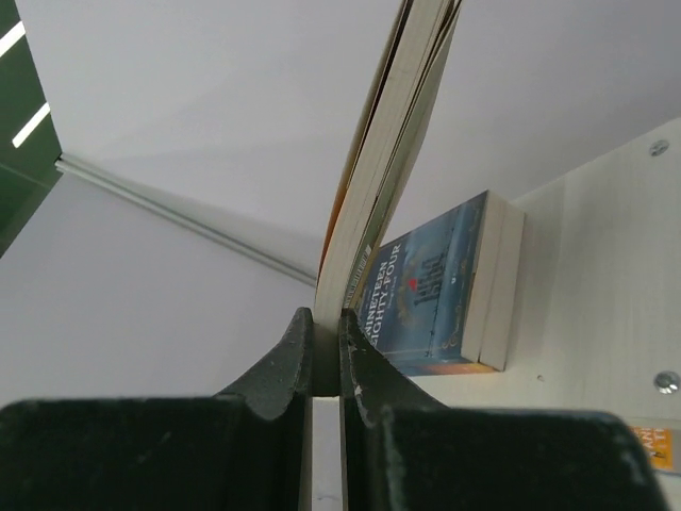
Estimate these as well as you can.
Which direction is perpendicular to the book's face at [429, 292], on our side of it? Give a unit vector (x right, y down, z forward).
[-0.88, -0.36, -0.32]
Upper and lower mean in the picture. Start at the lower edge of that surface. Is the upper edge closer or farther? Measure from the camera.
Farther.
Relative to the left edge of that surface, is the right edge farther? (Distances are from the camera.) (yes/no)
No.
